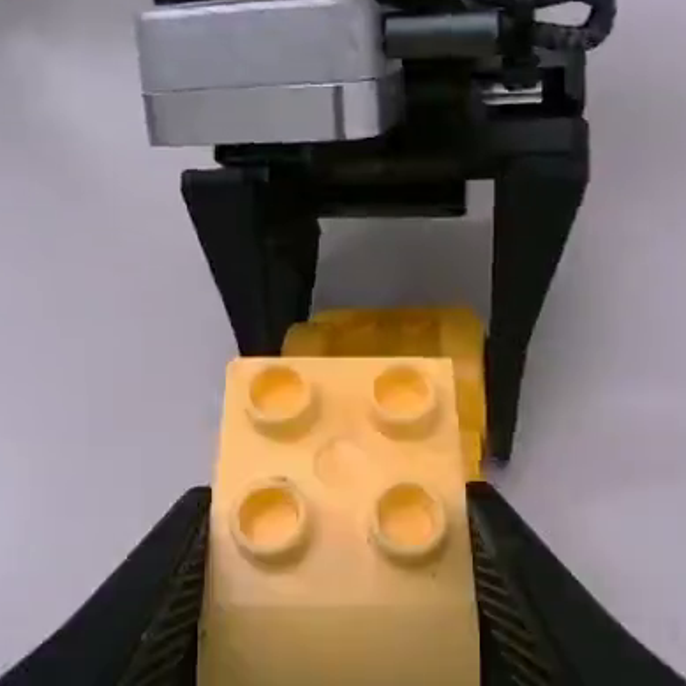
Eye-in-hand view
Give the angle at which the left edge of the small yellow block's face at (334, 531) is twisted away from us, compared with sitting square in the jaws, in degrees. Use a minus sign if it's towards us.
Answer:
-1
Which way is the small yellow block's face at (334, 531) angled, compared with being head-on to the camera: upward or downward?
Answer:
up
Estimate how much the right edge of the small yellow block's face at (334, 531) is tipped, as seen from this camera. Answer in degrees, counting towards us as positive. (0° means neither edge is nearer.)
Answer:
0
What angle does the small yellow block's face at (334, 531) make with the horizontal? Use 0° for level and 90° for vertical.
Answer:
8°
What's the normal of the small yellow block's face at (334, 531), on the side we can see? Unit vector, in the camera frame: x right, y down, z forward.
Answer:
[0.00, -0.50, -0.86]
